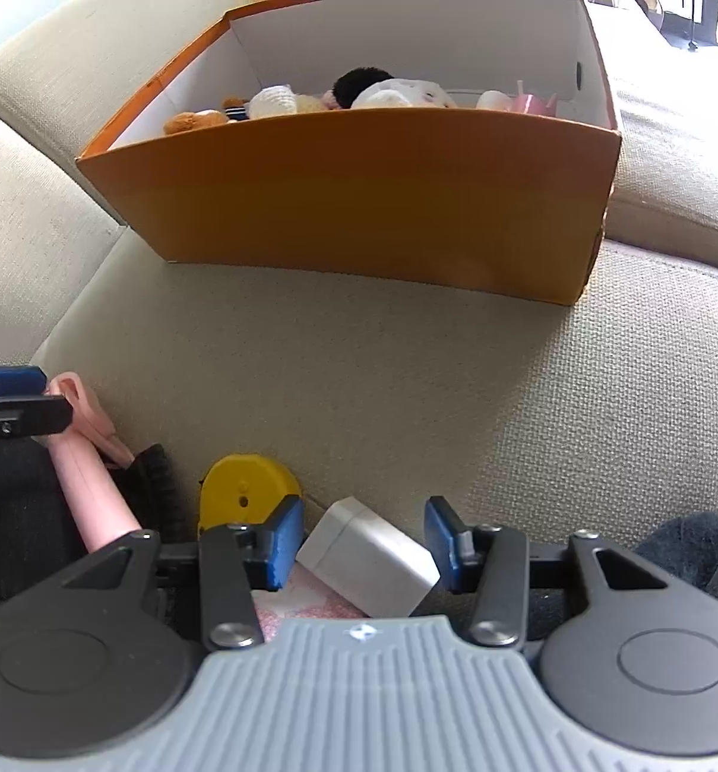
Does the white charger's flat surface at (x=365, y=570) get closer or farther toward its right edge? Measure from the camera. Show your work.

Normal (right, down, forward): (-0.36, -0.14, -0.92)
Result: Closer.

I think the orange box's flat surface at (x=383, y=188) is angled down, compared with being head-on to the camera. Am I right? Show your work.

Normal (right, down, forward): (-0.28, 0.90, -0.33)
Result: Yes.

